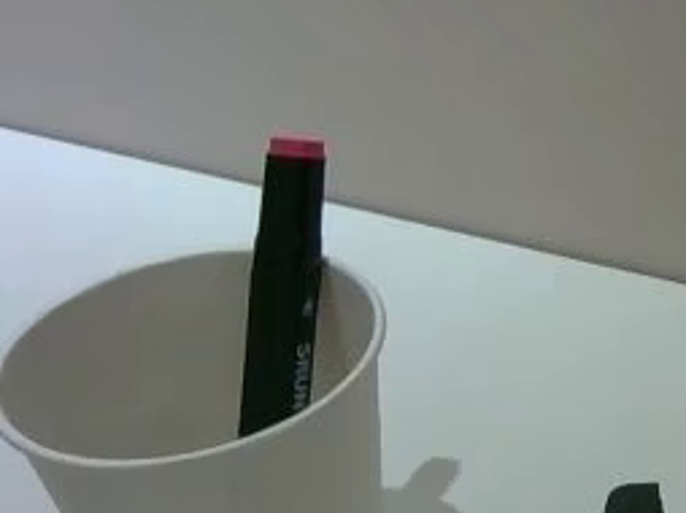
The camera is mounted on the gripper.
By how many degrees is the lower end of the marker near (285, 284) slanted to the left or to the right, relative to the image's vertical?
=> 5° left
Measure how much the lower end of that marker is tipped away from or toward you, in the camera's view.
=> 6° away
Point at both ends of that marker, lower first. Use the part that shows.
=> (272, 435) and (298, 138)
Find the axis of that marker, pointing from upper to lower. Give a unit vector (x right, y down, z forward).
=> [-0.07, 0.99, 0.08]
